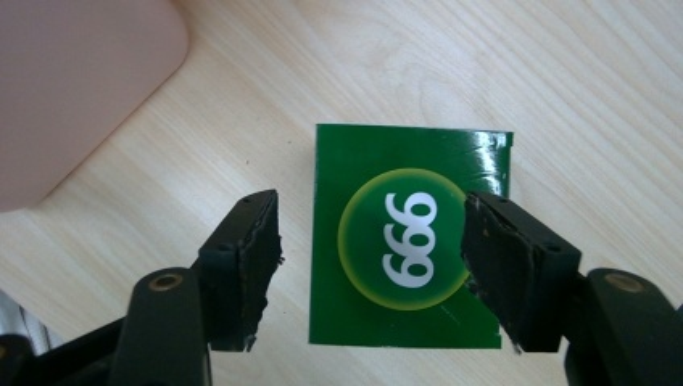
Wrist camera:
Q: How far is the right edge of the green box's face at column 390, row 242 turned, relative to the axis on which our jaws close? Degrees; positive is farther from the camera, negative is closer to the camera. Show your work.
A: Normal (right, down, forward): x=0.03, y=0.02, z=-1.00
Line between the fingertips: x=1.00, y=0.01, z=0.01
Result: 1
